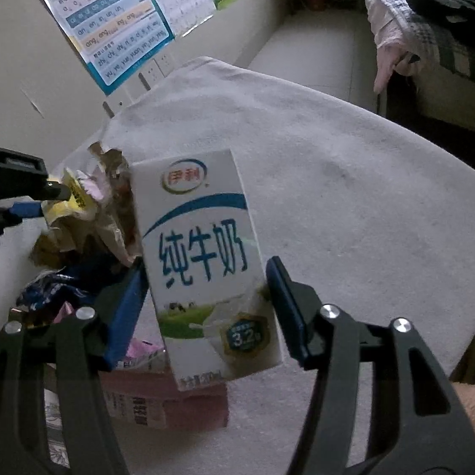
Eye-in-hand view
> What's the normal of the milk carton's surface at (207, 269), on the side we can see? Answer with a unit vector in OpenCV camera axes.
x=0.18, y=-0.09, z=-0.98
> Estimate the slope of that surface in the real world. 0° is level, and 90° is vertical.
34 deg
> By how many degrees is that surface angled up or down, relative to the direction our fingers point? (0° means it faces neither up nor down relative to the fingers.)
29 deg up
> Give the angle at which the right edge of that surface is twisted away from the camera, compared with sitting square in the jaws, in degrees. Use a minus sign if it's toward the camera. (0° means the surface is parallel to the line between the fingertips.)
4
